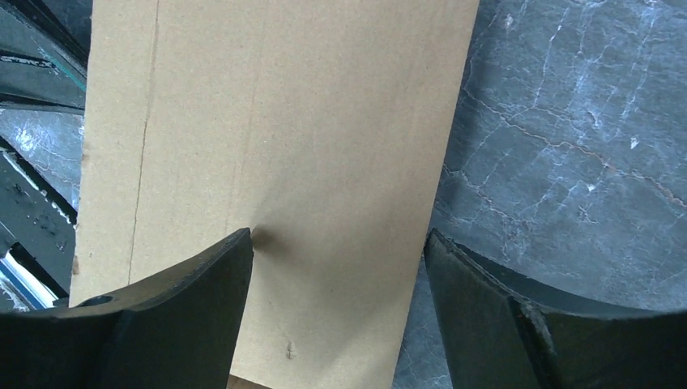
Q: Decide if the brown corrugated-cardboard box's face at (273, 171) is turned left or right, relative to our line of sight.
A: Left.
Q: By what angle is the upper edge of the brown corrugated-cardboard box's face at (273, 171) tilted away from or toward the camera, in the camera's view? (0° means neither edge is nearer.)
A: 1 degree toward.
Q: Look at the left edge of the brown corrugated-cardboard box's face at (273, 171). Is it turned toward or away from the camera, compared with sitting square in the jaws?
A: Away.
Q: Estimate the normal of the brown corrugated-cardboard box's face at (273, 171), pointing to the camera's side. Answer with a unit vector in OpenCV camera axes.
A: (-0.18, 0.08, -0.98)
